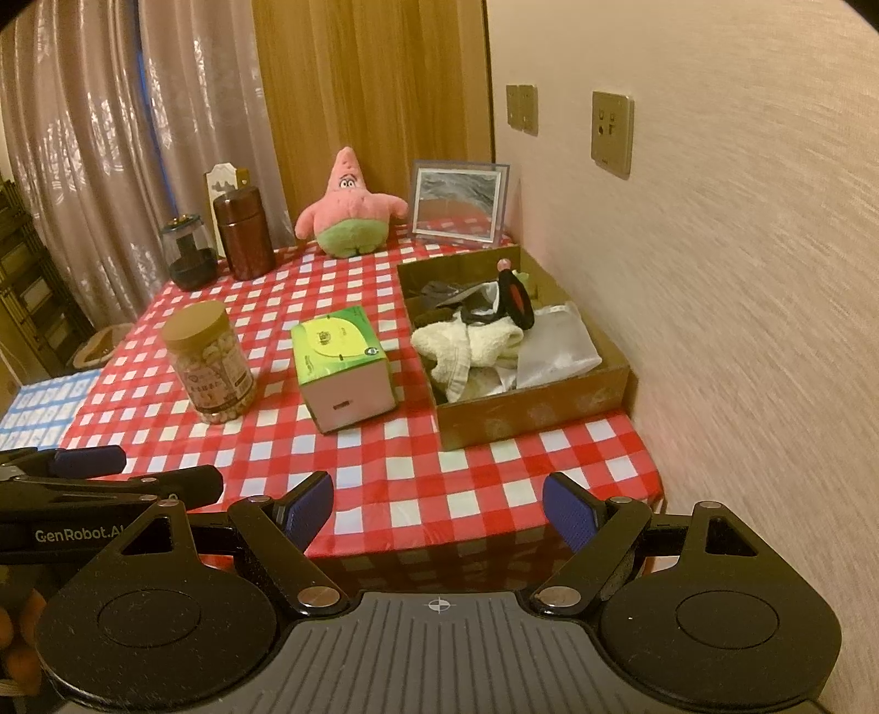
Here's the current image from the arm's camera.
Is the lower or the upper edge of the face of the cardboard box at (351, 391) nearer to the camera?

Upper

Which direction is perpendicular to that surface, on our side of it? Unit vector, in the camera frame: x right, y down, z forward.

x=0.34, y=0.53, z=-0.78

